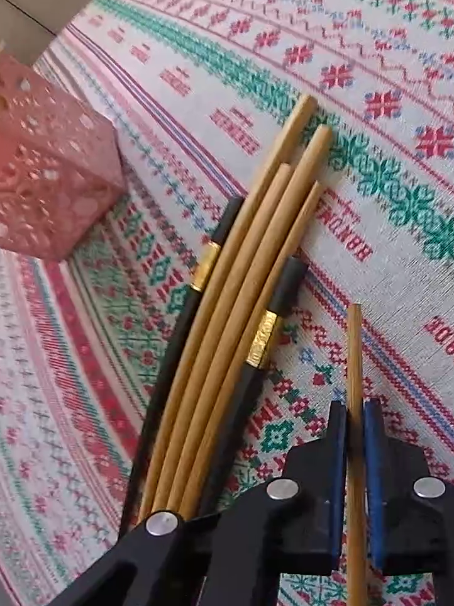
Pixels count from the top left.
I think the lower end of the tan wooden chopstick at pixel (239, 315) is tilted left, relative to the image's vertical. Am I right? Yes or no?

yes

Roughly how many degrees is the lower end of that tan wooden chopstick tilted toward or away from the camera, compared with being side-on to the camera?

9 degrees away from the camera

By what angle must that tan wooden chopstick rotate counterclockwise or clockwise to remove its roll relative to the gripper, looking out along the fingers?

turn it 24 degrees counterclockwise

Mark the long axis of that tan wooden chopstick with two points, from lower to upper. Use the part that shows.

(170, 509) and (329, 127)

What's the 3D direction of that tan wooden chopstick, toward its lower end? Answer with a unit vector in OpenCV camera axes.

[-0.39, 0.92, 0.10]

